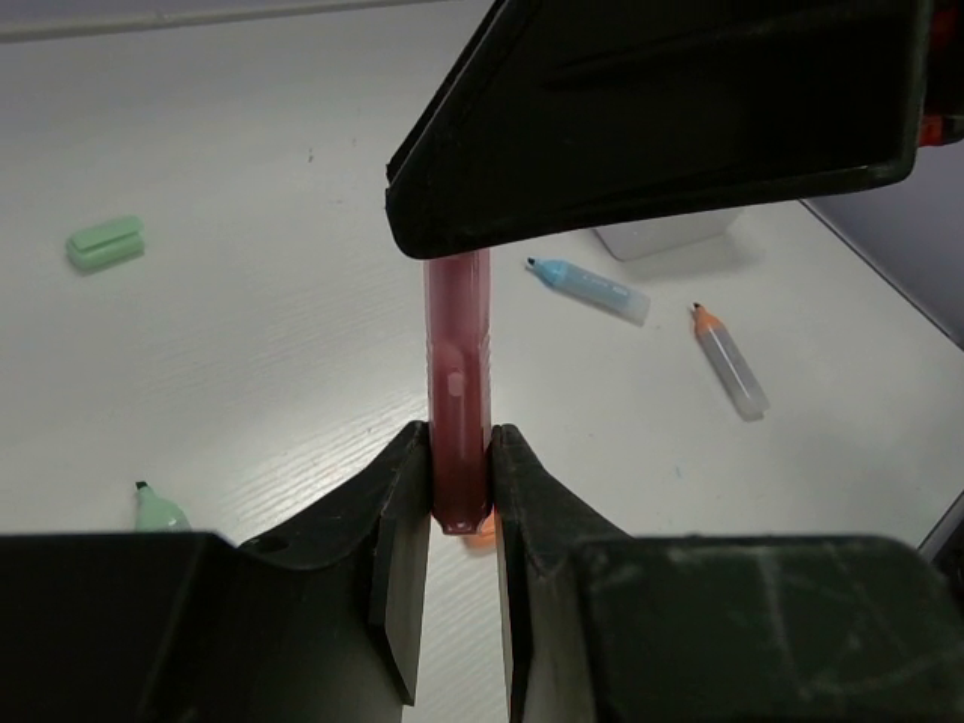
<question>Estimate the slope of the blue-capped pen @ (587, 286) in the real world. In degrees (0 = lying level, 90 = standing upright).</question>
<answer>1°.</answer>
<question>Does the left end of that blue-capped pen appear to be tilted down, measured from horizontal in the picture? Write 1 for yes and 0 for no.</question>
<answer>0</answer>
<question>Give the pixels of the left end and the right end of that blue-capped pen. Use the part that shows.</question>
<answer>(527, 261) and (649, 311)</answer>
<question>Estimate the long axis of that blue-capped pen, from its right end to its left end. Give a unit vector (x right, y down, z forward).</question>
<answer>[-0.93, -0.37, -0.03]</answer>
